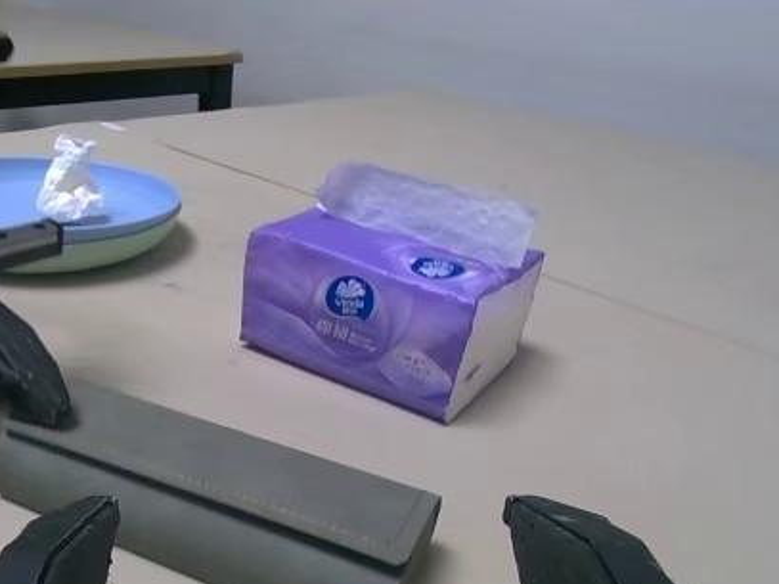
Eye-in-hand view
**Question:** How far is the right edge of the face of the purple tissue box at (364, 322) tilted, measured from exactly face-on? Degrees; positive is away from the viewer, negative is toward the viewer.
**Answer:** -28

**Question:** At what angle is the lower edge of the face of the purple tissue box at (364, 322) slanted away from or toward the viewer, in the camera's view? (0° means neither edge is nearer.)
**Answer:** Away from the viewer by 14 deg.

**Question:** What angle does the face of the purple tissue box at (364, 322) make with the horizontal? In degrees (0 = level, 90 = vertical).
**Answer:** 85 deg.

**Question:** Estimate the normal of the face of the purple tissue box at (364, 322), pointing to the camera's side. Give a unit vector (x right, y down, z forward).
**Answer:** x=-0.44, y=0.17, z=-0.88

